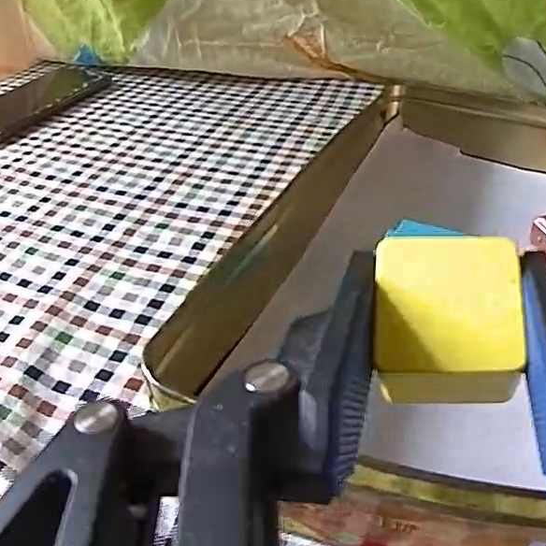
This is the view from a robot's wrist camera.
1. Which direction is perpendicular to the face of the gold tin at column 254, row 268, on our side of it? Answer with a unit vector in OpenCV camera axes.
x=0.91, y=0.21, z=-0.35
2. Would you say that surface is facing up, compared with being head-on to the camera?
No
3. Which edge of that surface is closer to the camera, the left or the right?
Left
